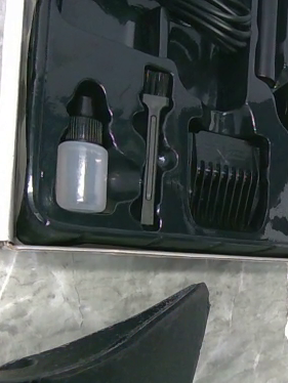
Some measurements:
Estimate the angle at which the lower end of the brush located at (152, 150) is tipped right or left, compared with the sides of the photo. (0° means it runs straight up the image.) 4 degrees left
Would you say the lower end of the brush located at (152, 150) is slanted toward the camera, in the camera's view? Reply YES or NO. YES
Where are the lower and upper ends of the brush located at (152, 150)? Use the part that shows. (146, 225) and (158, 70)
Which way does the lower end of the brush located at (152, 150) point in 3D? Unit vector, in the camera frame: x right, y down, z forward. [-0.09, 0.98, -0.15]
